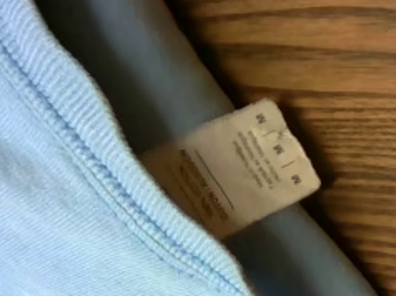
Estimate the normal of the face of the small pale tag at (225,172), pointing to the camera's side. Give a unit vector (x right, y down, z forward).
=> x=-0.12, y=0.02, z=-0.99
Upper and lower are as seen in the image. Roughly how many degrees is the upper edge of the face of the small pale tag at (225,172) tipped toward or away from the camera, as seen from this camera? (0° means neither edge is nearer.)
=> 3° toward the camera
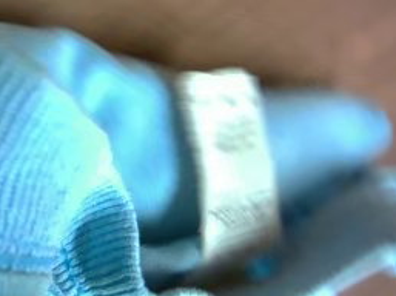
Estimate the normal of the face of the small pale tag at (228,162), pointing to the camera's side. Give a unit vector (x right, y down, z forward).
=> x=0.74, y=0.24, z=-0.63
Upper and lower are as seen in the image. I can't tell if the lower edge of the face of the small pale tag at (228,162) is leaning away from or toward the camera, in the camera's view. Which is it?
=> Away from the camera
